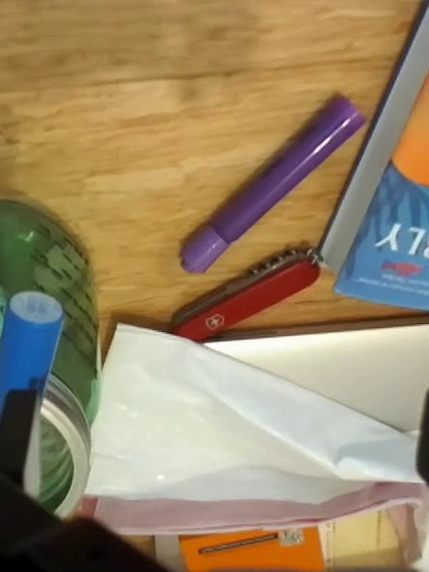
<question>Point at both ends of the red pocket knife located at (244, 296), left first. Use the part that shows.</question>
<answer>(173, 335) and (318, 255)</answer>
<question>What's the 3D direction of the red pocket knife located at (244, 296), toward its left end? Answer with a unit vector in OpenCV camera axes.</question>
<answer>(-0.87, 0.49, 0.07)</answer>
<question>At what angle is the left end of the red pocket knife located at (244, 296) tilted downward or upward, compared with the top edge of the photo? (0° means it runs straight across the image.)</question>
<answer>29° down</answer>
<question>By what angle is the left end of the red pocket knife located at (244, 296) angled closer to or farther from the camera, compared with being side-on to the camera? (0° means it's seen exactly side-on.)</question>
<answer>3° farther</answer>
